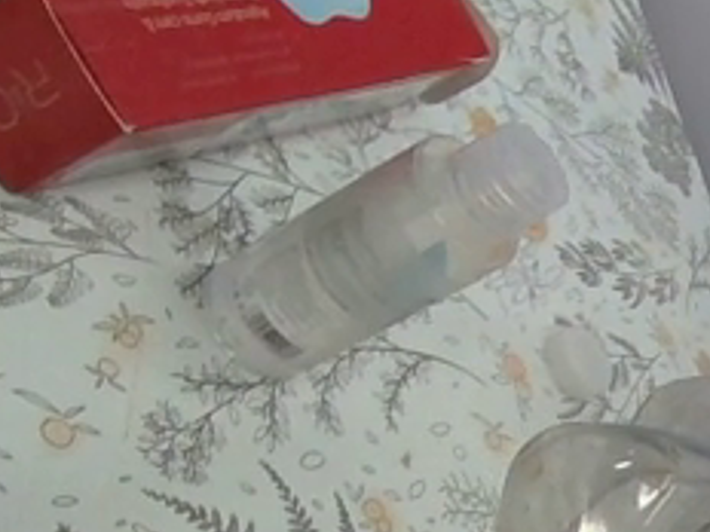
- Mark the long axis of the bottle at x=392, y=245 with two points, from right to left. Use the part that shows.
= x=553, y=154 and x=225, y=339
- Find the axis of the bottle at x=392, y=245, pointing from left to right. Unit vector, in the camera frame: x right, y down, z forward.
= [0.71, -0.43, -0.55]
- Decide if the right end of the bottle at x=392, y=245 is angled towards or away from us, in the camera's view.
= Towards.
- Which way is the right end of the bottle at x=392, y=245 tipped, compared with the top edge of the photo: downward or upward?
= Up.
